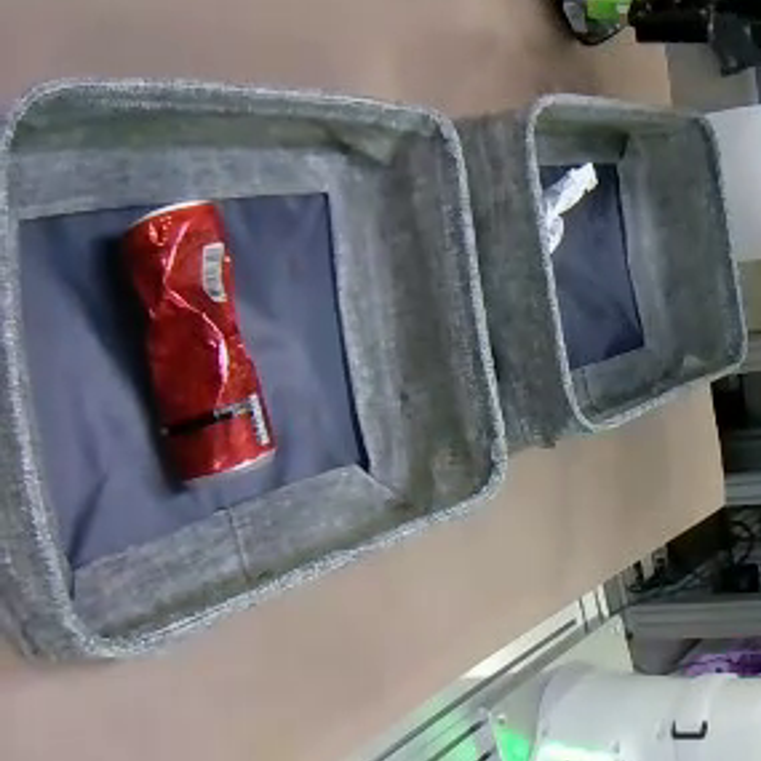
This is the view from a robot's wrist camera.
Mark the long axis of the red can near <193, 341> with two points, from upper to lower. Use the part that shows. <169, 206> and <226, 475>
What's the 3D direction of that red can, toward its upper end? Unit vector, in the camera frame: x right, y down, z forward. x=-0.24, y=-0.97, z=-0.08
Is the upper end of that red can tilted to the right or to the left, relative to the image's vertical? To the left
